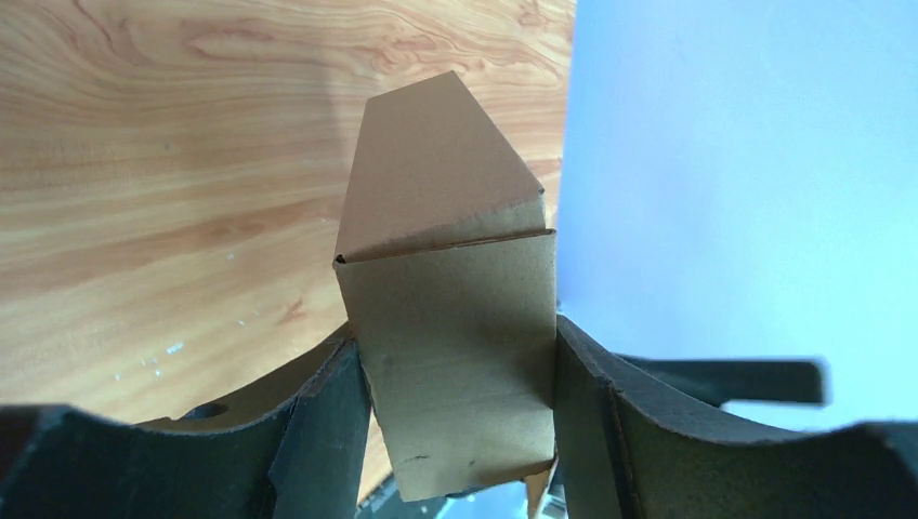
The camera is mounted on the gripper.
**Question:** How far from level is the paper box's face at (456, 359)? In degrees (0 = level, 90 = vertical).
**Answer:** 51°

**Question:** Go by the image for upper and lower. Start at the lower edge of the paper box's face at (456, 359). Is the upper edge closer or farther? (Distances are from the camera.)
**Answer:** closer

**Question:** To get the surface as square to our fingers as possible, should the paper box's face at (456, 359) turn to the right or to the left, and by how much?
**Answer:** turn it 10° left

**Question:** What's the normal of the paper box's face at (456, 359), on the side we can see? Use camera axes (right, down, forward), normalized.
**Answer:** (0.14, 0.44, -0.88)

